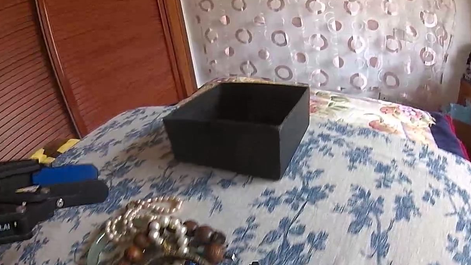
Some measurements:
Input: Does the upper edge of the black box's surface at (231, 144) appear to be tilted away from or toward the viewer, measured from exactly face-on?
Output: toward the viewer
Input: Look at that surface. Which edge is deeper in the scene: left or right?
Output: the left edge
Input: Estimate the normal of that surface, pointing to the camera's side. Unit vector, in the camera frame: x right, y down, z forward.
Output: (-0.43, 0.45, -0.78)
